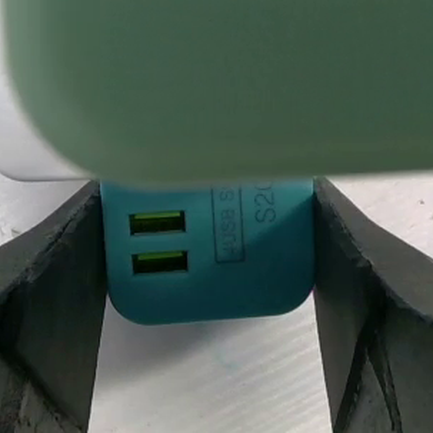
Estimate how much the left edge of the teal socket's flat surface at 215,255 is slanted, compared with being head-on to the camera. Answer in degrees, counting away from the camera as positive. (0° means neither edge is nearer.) -4
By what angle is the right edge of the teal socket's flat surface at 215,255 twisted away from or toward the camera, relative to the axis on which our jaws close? 6 deg away.
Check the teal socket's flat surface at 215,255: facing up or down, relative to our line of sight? Down.
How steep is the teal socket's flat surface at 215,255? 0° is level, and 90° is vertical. 11 deg.
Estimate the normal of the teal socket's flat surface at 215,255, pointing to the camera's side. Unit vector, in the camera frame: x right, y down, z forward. x=0.06, y=0.14, z=-0.99
